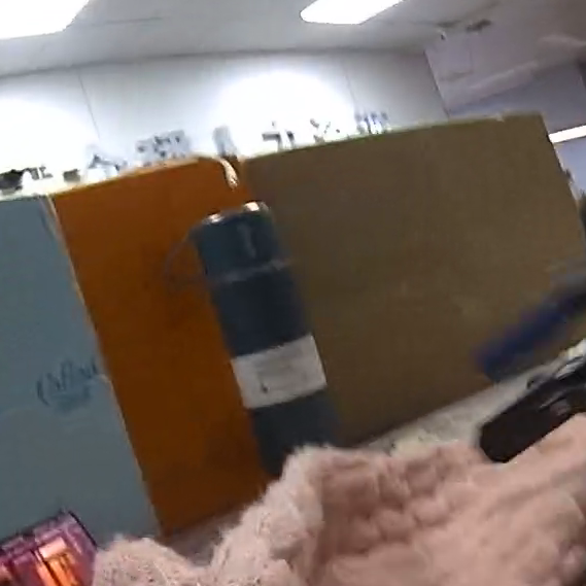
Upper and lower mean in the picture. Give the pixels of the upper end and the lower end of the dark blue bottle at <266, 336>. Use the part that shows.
<226, 210> and <306, 464>
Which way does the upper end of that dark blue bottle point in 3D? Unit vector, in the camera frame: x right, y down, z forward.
x=-0.29, y=-0.96, z=-0.02
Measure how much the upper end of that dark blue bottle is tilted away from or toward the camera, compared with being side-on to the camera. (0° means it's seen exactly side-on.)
toward by 4 deg
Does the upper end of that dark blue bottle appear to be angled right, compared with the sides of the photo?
no
